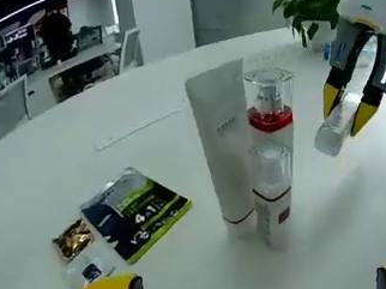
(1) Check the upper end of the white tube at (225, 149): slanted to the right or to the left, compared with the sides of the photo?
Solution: To the left
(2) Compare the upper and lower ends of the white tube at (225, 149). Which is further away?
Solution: The lower end
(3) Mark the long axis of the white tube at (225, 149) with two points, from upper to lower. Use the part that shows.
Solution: (212, 64) and (242, 234)
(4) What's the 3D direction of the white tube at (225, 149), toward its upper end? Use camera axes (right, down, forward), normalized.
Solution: [-0.21, -0.86, -0.46]
